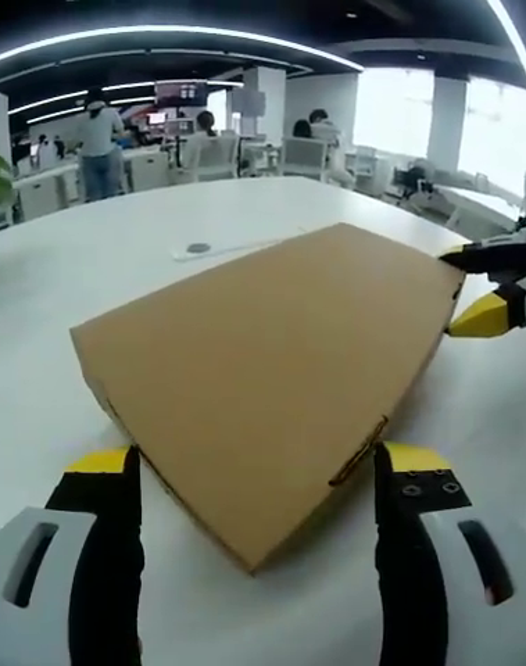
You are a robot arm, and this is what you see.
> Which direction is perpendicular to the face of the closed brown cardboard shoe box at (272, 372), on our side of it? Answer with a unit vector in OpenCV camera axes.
x=0.06, y=-0.75, z=-0.65
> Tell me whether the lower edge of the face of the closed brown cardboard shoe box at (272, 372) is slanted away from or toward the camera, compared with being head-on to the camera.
Toward the camera
